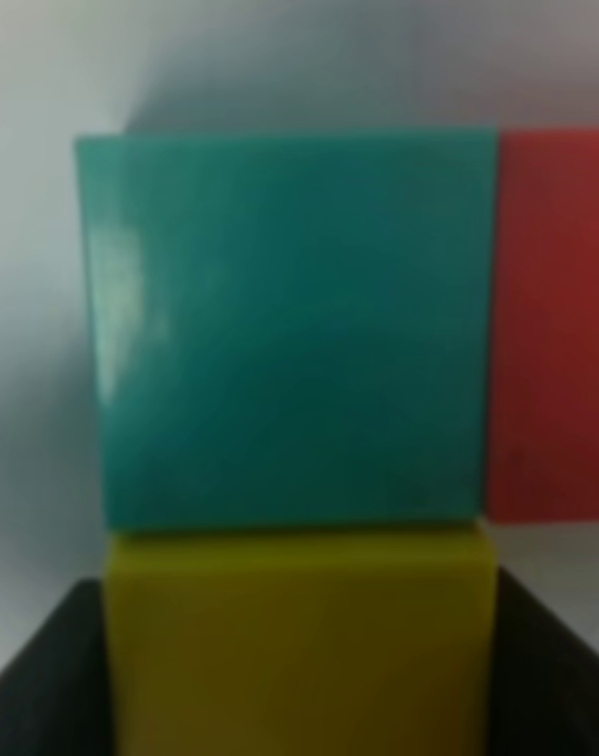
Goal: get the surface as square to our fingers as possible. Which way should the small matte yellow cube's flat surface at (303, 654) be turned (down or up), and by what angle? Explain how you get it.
Normal (right, down, forward): (0.07, 0.25, -0.96)
Fingers: (-0.08, -0.38, 0.92)
Result: Turn it 8° down
